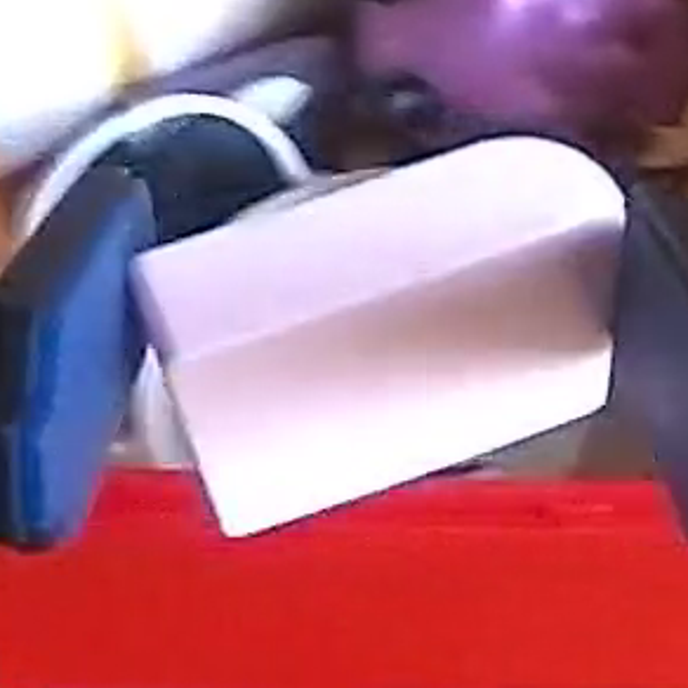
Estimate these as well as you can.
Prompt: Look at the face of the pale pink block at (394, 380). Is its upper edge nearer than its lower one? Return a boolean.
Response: True

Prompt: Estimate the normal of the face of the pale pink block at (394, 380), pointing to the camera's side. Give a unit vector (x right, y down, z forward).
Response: x=0.16, y=0.57, z=-0.80

